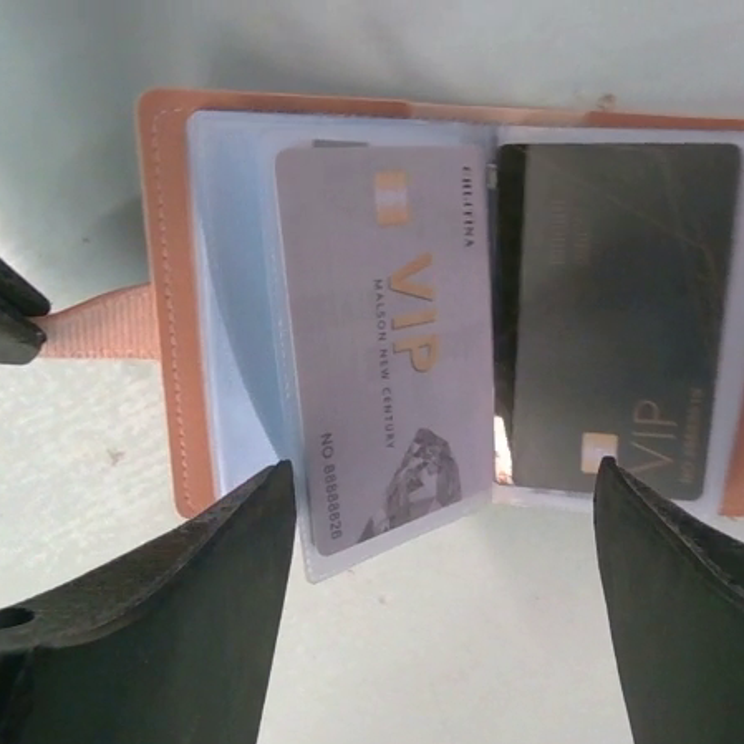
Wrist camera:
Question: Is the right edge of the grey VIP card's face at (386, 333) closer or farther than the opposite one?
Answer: Farther

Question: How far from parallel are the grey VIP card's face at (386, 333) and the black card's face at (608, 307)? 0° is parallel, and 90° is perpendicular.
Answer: 46°

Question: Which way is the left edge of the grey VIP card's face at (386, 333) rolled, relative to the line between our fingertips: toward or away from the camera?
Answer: Toward

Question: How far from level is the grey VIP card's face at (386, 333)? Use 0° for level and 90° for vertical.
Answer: 45°

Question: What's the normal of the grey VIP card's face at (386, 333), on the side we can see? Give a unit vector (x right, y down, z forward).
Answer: x=0.61, y=0.13, z=-0.78

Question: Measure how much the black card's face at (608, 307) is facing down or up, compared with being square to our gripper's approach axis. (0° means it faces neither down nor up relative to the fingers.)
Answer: 33° up

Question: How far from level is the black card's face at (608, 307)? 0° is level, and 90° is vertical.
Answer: 2°

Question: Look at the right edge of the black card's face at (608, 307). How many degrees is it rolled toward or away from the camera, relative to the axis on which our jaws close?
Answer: 3° toward

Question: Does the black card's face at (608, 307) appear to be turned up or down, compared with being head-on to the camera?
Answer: Down

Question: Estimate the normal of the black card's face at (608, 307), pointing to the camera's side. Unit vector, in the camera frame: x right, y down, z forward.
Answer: x=-0.15, y=0.27, z=-0.95

